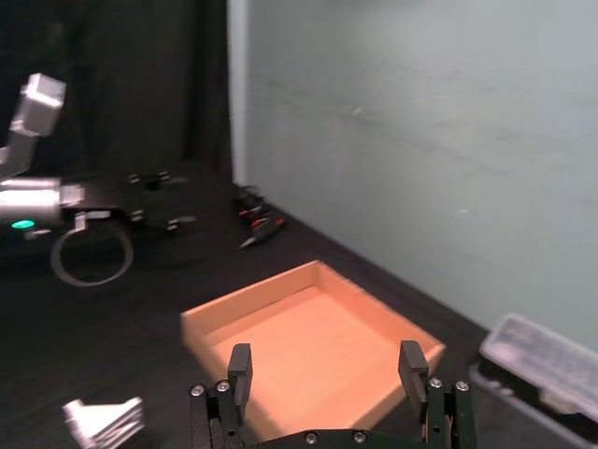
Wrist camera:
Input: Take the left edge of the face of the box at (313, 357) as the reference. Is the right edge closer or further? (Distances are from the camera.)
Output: further
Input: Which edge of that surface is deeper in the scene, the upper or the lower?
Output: upper
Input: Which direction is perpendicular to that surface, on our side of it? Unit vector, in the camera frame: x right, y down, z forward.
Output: (0.12, -0.89, -0.45)
